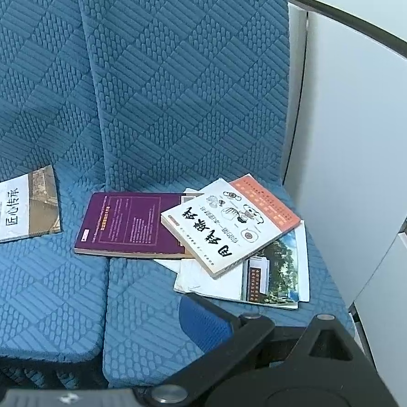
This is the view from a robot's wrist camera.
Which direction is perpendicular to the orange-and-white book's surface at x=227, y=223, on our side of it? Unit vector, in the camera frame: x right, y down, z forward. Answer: x=0.12, y=-0.73, z=-0.67
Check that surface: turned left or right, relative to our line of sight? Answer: right
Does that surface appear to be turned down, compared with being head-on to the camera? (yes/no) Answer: no
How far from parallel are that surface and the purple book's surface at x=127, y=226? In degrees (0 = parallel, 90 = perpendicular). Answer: 4°
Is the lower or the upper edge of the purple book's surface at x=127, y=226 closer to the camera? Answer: the lower edge
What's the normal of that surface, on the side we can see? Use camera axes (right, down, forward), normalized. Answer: x=0.06, y=-0.74, z=-0.68
